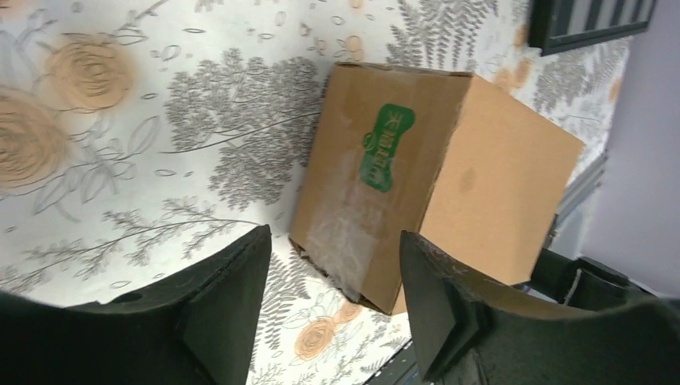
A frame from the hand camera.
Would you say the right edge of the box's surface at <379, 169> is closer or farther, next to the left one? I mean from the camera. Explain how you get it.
Normal (right, down, forward): [-0.73, -0.06, -0.68]
Result: closer

